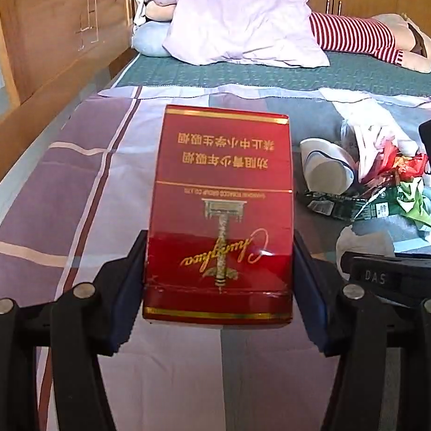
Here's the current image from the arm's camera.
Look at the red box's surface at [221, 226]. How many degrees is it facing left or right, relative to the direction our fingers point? 4° right.
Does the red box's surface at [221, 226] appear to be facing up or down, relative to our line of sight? Up.
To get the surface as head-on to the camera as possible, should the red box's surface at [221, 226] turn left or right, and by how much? Turn it 5° left.
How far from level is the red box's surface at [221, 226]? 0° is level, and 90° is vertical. 33°.
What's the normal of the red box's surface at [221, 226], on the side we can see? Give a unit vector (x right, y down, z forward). x=0.06, y=-0.18, z=-0.98
